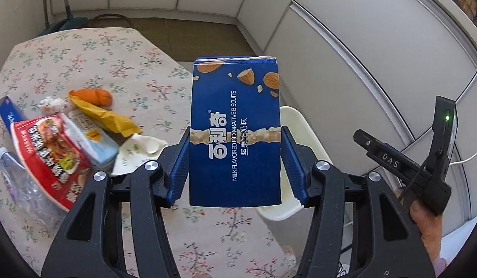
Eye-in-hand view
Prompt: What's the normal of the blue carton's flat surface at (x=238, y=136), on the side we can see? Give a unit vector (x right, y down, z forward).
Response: (0.01, -0.02, -1.00)

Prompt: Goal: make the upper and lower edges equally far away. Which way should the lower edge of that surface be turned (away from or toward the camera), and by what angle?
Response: turn it 2° away from the camera

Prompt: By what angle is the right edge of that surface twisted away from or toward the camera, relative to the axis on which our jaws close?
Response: 1° toward

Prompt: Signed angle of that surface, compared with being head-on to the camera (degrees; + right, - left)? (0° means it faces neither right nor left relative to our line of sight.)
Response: 1

